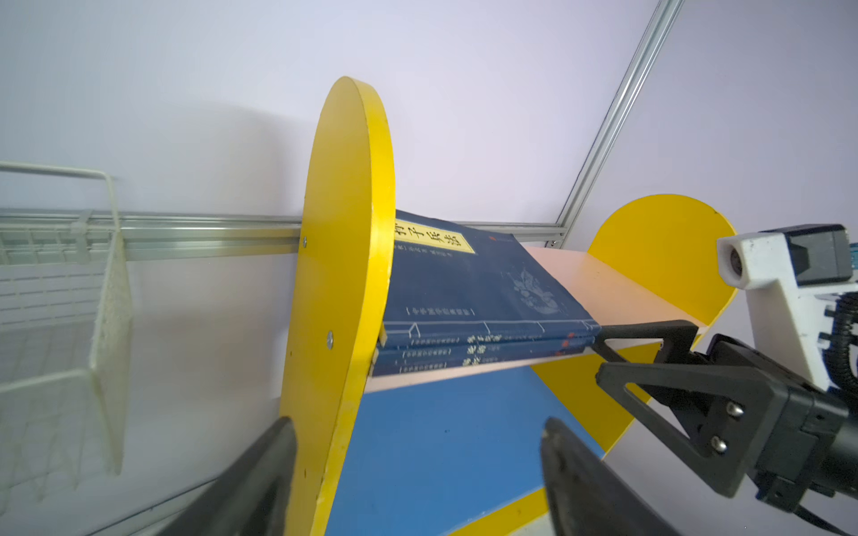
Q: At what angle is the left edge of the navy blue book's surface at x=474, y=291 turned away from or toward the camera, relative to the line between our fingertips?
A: 20° toward the camera
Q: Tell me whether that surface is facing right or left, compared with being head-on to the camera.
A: right
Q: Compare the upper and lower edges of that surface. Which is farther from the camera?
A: the upper edge
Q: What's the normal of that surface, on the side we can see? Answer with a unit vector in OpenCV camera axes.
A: (0.35, -0.79, -0.50)
